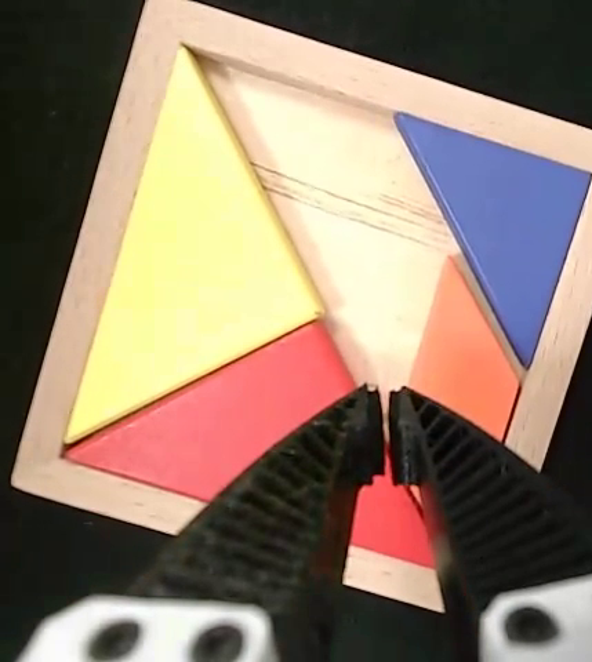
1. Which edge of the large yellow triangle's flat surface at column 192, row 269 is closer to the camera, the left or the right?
The right edge
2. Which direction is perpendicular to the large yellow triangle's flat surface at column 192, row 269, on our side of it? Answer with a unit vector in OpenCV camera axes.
(-0.23, 0.06, -0.97)
